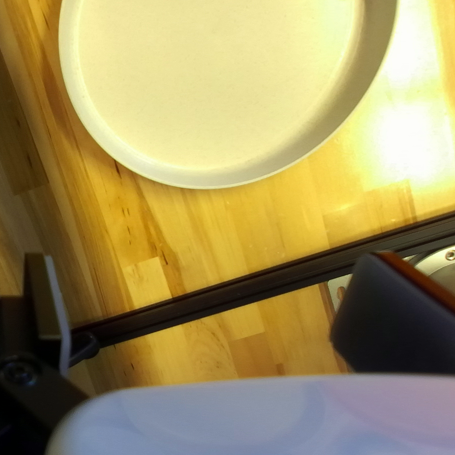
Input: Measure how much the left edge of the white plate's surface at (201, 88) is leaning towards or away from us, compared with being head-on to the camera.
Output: Towards by 14°.
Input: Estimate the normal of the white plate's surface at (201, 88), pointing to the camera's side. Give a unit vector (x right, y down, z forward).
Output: x=0.28, y=0.18, z=-0.94
